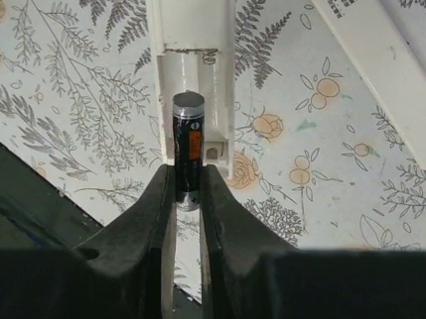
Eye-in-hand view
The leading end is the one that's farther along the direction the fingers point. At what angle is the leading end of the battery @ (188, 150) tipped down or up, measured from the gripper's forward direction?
68° up

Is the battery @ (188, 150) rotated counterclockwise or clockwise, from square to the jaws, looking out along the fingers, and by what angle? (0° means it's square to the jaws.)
2° clockwise

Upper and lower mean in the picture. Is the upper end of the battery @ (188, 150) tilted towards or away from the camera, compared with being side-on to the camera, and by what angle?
33° towards

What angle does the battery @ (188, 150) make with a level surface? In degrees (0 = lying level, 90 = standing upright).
8°

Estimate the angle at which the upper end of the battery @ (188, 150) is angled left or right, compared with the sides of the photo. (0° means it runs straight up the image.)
2° right

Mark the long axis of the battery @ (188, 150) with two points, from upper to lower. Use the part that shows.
(190, 91) and (186, 210)

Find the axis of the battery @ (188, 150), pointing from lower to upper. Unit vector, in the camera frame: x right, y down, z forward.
(0.05, -0.83, -0.55)

